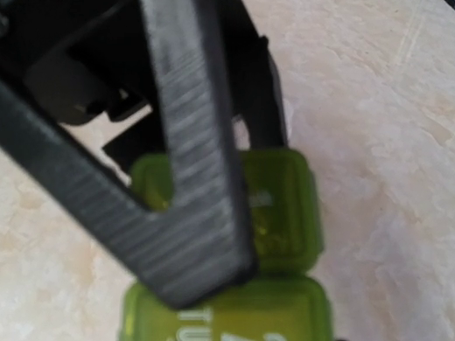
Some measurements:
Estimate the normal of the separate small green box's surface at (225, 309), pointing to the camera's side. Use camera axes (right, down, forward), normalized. (0.03, -0.57, -0.82)
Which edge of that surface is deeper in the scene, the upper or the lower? The upper edge.
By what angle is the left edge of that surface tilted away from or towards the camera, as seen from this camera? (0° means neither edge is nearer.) 2° towards the camera.
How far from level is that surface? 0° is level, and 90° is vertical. 8°.
